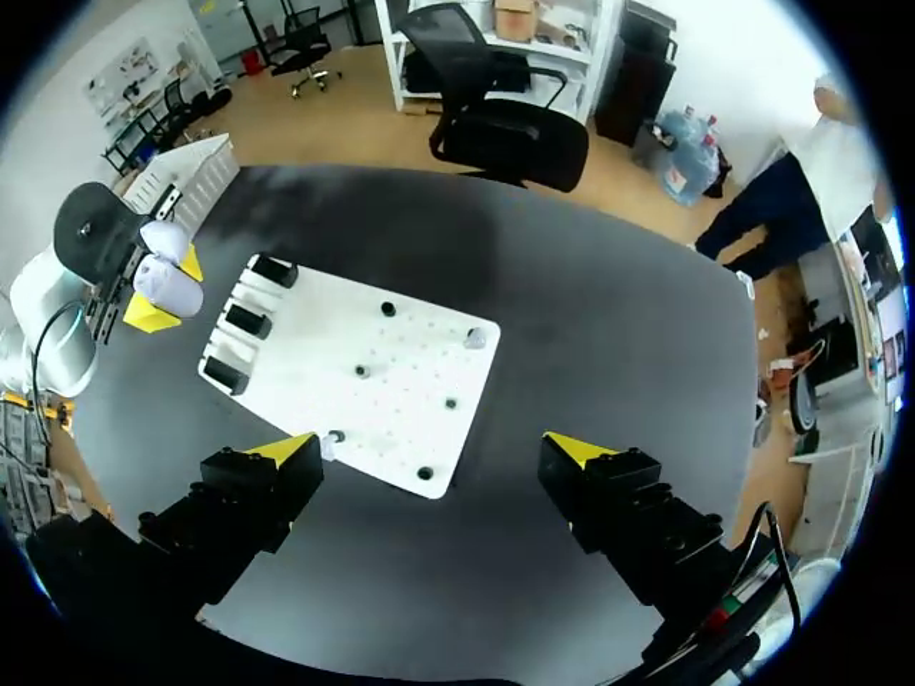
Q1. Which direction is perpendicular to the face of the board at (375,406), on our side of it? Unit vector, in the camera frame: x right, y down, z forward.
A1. [0.00, -0.29, -0.96]

